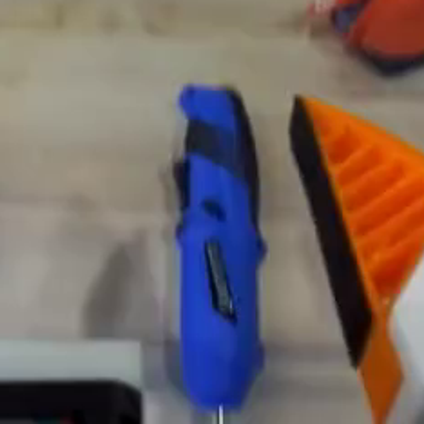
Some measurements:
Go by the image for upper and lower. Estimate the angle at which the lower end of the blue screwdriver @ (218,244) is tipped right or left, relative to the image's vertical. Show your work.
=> Ends: lower (225,421); upper (212,85)
Result: Right by 2 degrees.
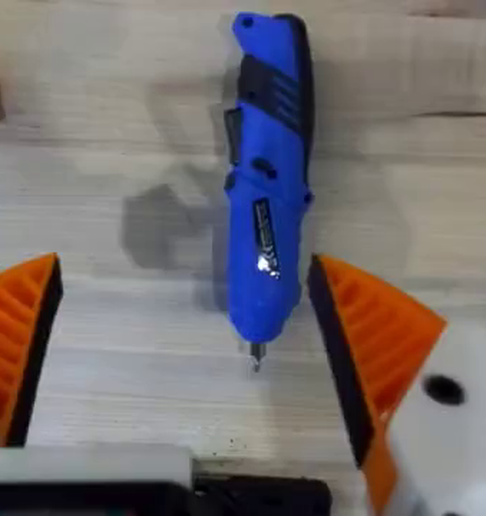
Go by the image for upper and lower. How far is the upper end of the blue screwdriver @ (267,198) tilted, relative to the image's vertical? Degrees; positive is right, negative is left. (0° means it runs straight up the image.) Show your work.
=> Ends: upper (280,13); lower (254,370)
Result: 4
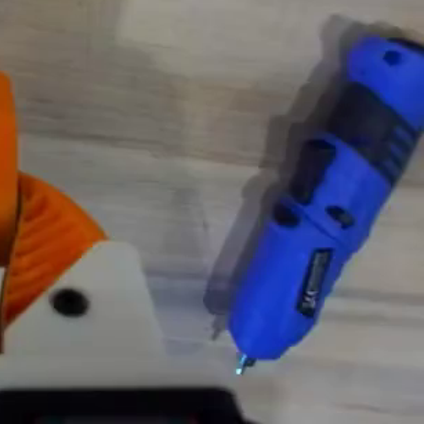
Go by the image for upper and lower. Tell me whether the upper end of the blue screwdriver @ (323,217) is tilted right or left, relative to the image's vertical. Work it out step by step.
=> Ends: upper (408,40); lower (246,377)
Result: Right.
